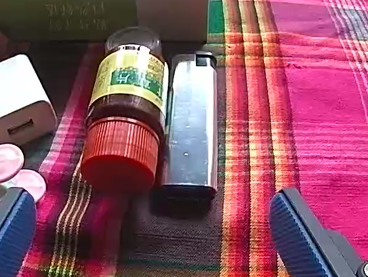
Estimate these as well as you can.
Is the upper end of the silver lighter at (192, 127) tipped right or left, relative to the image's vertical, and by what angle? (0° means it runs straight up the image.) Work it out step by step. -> Ends: upper (195, 51); lower (188, 203)
Result: 3° right
